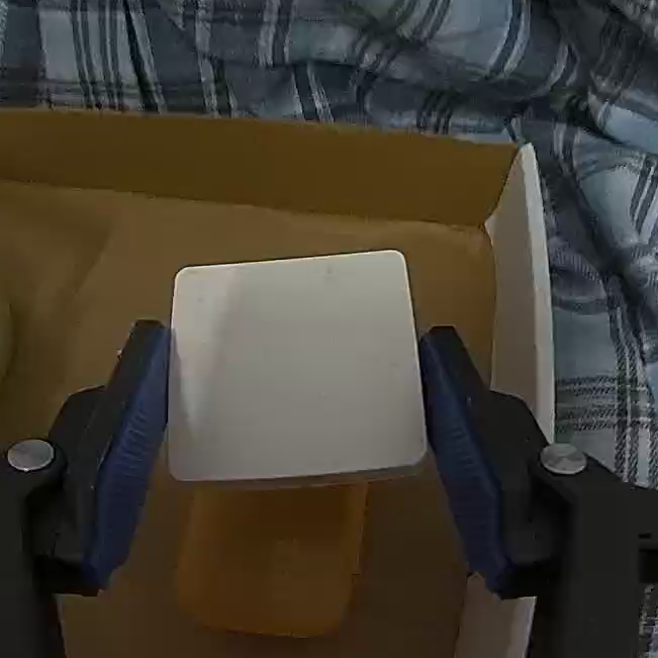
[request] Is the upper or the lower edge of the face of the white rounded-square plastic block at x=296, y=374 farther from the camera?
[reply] the upper edge
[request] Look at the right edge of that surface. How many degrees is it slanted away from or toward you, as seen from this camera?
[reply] 7° toward me
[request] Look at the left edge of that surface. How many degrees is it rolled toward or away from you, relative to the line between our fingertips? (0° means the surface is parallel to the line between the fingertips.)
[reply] 8° away from me
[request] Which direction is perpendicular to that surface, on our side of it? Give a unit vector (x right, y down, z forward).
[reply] x=-0.07, y=-0.35, z=-0.93
